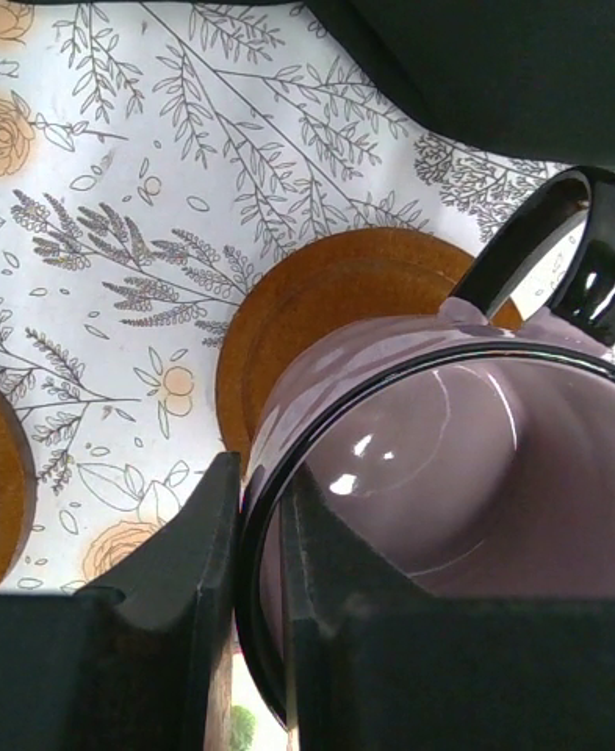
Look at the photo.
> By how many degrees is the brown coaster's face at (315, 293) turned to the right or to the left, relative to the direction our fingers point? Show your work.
Normal (right, down, forward): (0.05, 0.14, -0.99)
Fingers: (-0.03, -0.76, 0.65)
Result: 0°
